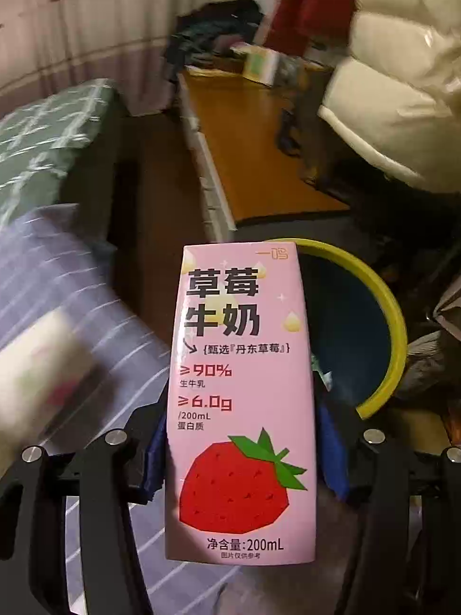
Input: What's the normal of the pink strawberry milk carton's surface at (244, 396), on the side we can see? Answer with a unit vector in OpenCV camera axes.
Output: x=-0.07, y=-0.49, z=-0.87
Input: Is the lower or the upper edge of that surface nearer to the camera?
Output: lower
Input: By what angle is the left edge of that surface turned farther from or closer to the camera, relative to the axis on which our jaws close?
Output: 3 deg farther
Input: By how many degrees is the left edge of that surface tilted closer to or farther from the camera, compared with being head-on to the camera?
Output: 1 deg farther
